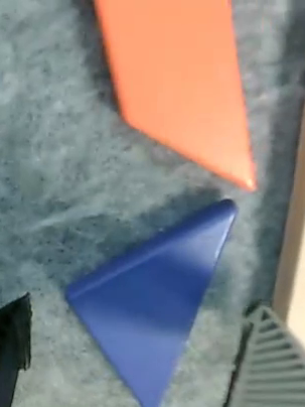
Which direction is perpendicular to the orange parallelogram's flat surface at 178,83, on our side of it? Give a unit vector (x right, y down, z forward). [0.17, 0.29, -0.94]
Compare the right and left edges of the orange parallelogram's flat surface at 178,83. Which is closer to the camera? left
